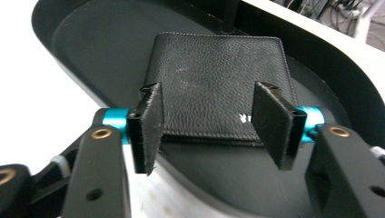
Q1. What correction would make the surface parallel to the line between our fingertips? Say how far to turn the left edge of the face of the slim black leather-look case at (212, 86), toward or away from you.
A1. turn it away from me by 1 deg

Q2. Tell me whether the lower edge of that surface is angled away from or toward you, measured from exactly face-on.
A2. toward

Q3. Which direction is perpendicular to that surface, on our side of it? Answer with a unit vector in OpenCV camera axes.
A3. [0.02, -0.50, -0.86]

